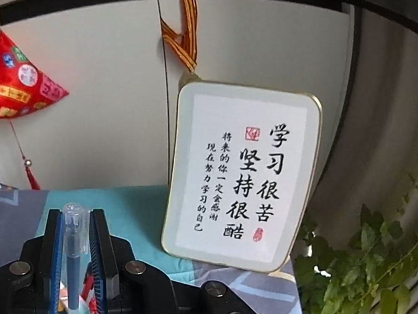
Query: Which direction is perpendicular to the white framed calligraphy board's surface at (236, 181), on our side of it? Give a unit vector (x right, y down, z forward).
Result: x=-0.05, y=0.20, z=-0.98
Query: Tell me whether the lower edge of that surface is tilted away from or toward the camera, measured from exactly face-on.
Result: Away.
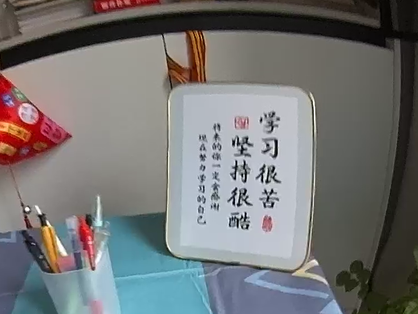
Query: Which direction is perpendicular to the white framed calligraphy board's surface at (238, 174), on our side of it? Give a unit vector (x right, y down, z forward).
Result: x=-0.20, y=-0.12, z=-0.97
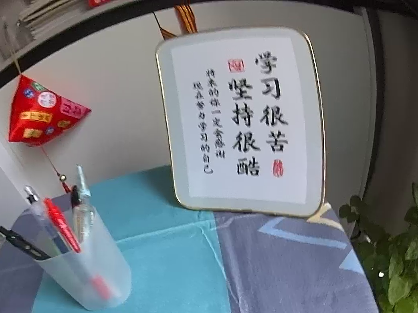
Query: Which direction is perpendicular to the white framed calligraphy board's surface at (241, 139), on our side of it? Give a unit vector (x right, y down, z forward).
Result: x=-0.27, y=0.07, z=-0.96
